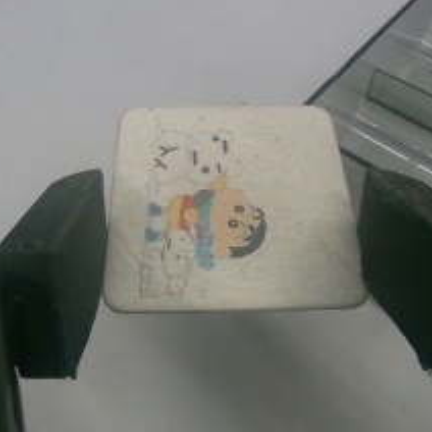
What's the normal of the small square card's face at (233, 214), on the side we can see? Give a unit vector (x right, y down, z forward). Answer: [0.02, -0.42, -0.91]
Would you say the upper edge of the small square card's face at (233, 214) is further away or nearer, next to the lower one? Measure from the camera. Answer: further away
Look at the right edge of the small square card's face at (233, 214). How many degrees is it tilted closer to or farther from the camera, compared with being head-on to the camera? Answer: 4° farther
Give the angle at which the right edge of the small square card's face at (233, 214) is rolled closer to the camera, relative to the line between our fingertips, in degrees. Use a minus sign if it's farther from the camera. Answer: 1
